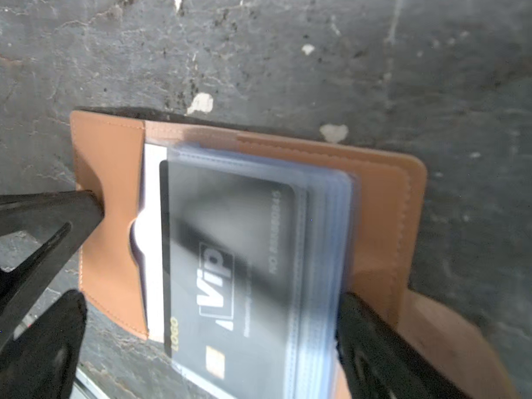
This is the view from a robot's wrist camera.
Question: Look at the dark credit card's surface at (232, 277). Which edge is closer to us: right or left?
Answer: the right edge

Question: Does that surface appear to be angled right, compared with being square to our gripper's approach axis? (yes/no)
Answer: no

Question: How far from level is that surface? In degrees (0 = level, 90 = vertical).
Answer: 1 degree

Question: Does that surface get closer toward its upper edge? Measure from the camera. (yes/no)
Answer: yes

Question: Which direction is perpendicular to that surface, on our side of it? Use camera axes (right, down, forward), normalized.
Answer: [-0.34, 0.34, -0.88]

